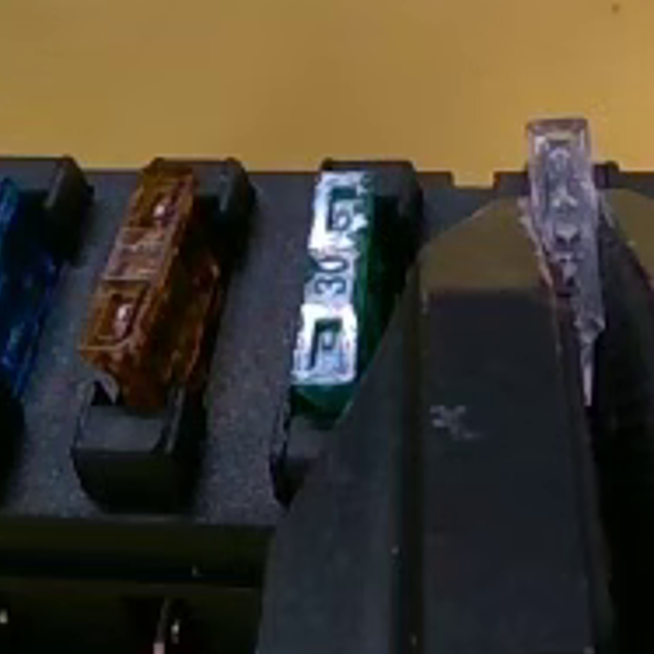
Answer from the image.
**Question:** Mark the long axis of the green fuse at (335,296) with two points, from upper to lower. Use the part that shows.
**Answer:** (352,171) and (318,423)

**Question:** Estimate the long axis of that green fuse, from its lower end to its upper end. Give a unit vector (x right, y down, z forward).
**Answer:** [0.11, -0.81, 0.57]

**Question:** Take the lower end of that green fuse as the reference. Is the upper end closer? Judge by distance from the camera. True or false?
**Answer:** false

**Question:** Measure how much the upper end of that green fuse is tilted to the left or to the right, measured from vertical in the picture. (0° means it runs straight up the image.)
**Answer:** right by 8 deg

